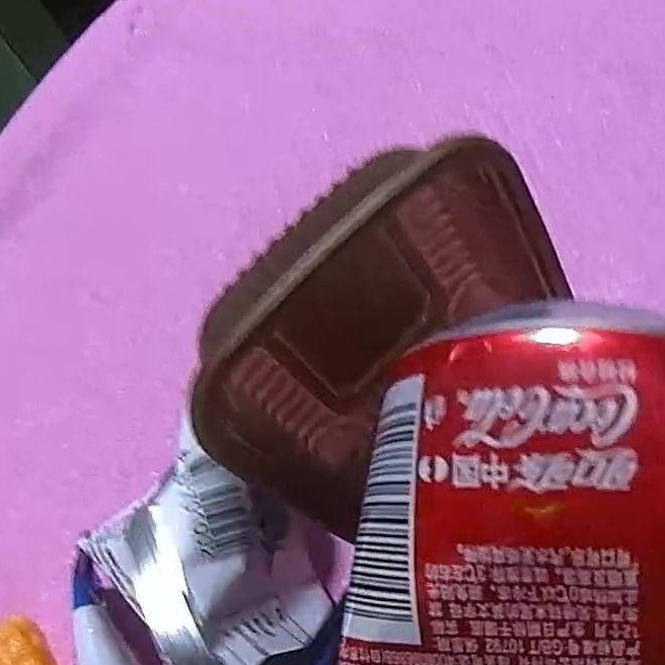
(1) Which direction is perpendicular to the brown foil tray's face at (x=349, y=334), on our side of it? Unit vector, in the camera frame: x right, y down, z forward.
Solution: [0.34, 0.36, -0.87]
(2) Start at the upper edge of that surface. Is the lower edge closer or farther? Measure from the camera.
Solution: Farther.
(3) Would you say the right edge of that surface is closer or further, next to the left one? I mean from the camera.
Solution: Further.
